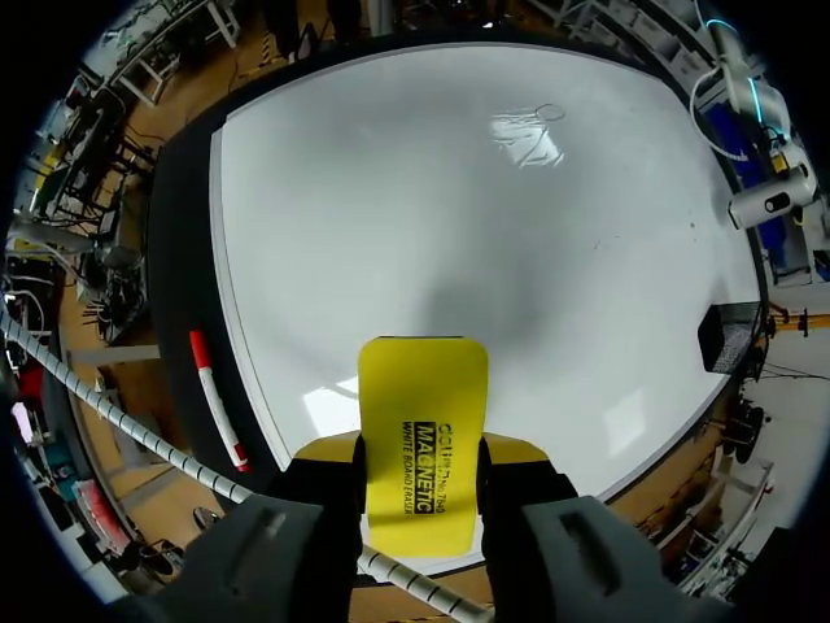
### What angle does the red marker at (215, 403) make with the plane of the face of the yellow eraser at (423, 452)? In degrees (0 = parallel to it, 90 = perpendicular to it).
1°.

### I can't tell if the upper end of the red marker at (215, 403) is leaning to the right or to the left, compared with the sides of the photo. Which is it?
Left.

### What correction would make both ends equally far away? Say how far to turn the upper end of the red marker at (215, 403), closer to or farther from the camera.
0°.

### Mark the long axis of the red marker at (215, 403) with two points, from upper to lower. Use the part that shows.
(194, 330) and (245, 472)

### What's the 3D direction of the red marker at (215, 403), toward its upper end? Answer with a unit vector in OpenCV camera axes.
(-0.35, -0.94, 0.06)

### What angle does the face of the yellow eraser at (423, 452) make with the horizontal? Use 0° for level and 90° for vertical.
1°.

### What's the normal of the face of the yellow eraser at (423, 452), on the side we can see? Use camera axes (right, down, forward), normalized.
(-0.02, -0.08, -1.00)

